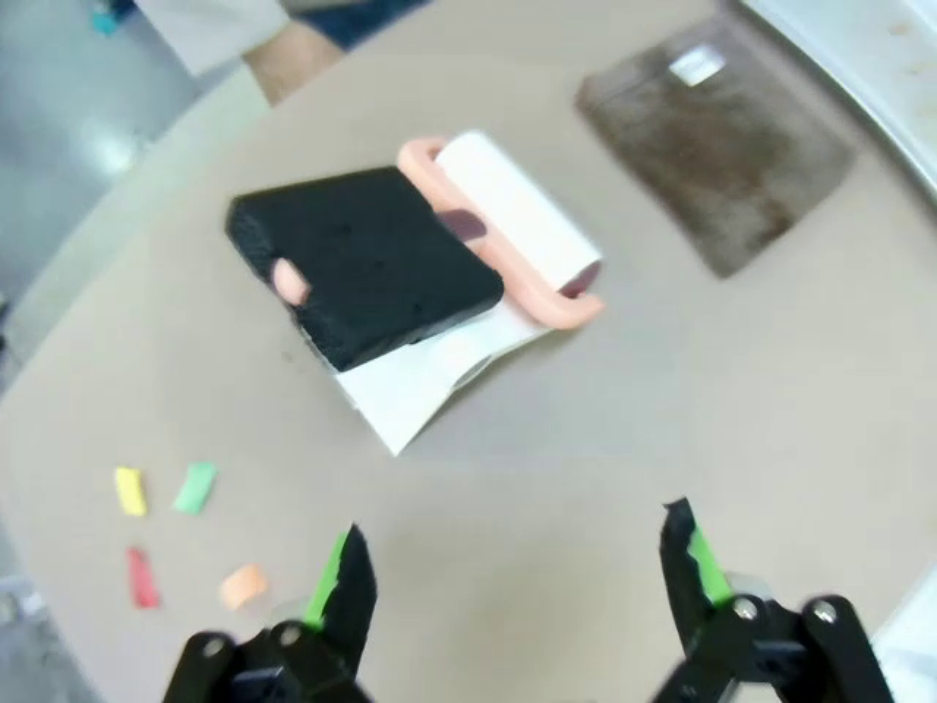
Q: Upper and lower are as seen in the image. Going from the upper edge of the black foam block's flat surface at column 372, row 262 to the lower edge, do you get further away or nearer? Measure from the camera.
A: nearer
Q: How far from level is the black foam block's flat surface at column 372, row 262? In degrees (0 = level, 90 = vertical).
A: 42 degrees
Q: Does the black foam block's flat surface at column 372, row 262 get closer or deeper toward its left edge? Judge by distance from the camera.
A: closer
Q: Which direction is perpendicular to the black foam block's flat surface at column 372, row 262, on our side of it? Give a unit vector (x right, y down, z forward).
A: [0.47, -0.54, -0.70]
